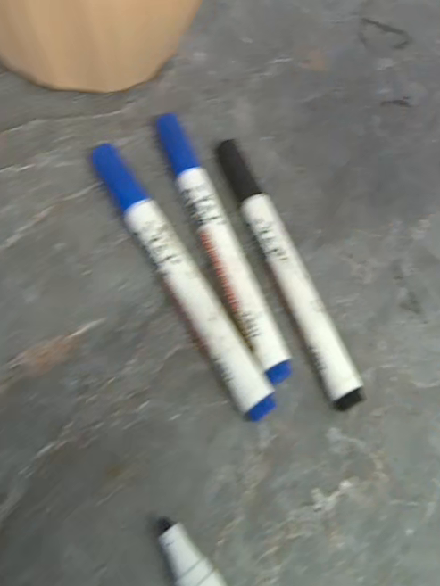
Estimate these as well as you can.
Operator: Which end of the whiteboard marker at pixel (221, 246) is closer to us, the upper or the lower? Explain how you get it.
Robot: Ends: upper (162, 115); lower (282, 382)
Axis, lower to upper (right, down, forward): [-0.41, -0.86, 0.32]
Result: lower
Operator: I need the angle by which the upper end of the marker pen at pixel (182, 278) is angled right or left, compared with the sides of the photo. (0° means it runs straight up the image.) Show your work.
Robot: Ends: upper (99, 145); lower (266, 414)
Result: left by 32 degrees
